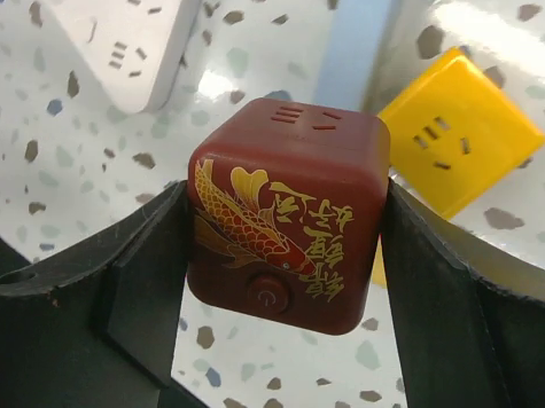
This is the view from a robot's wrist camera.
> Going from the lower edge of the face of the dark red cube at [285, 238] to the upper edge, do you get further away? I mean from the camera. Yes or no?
No.
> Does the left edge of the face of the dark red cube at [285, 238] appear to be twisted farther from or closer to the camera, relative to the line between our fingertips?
Farther.
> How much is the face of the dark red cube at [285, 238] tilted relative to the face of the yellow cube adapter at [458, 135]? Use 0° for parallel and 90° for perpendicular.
12 deg.
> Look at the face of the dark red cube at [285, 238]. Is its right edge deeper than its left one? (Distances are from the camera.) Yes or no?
No.
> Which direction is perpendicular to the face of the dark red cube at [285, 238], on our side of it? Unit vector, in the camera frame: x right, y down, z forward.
x=-0.25, y=0.45, z=-0.86
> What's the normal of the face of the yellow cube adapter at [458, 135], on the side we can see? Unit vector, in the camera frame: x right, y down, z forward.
x=-0.35, y=0.26, z=-0.90
